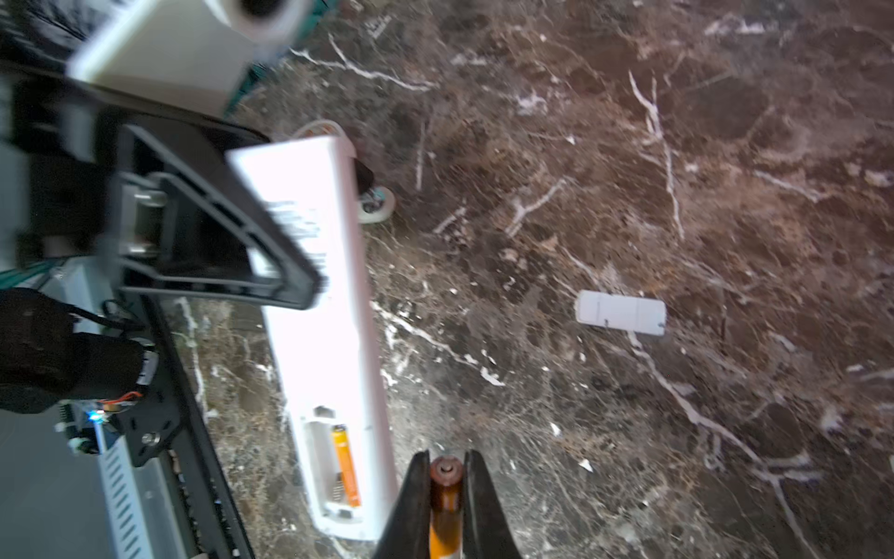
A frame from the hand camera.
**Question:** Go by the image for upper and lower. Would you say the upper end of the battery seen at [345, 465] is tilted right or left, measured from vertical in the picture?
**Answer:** Left.

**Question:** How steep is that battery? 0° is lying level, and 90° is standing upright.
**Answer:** 37 degrees.

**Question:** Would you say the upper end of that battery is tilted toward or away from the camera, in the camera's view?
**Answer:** Toward.

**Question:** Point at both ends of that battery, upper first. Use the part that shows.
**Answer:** [337, 425] and [355, 508]

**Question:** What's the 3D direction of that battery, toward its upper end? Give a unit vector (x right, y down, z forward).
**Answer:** [-0.07, -0.95, -0.29]

